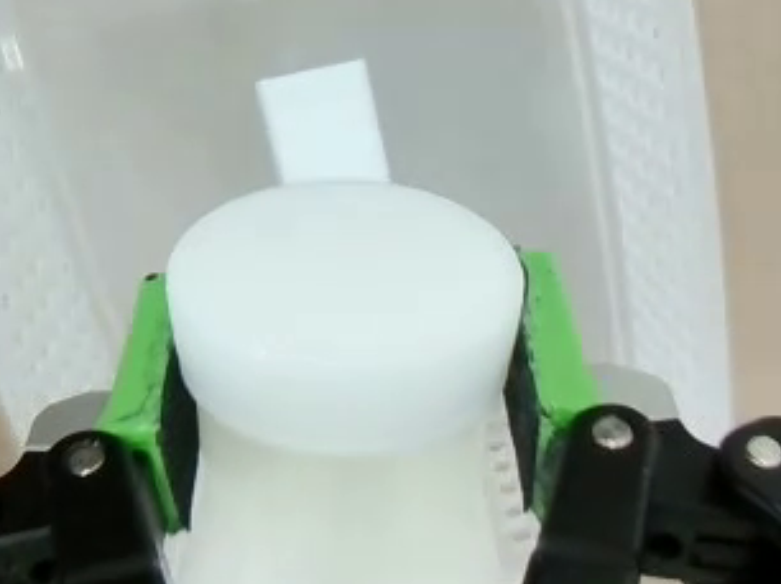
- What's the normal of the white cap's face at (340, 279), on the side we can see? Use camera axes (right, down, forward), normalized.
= x=0.01, y=-0.72, z=-0.70
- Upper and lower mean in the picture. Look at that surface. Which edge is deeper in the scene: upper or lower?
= Upper.
